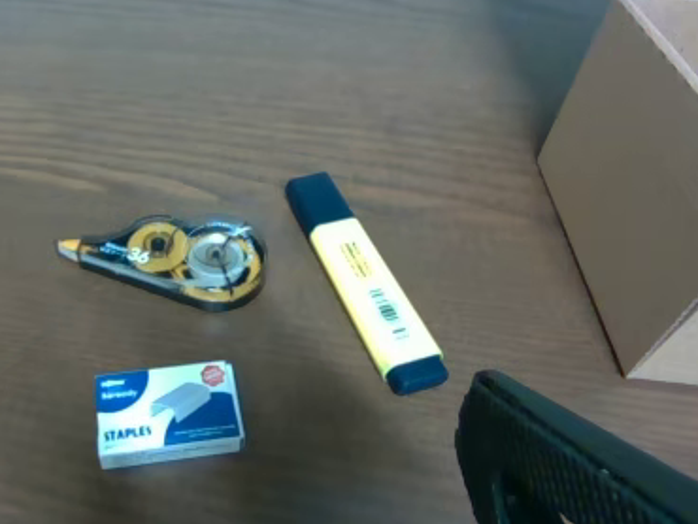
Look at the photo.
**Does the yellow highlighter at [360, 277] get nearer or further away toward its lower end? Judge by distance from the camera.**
nearer

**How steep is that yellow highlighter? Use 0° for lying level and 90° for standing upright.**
1°

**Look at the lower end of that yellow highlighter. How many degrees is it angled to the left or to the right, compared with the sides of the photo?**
right by 30°

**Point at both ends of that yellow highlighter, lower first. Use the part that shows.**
[425, 390] and [301, 174]

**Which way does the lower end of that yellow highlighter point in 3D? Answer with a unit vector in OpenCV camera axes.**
x=0.40, y=0.75, z=-0.53

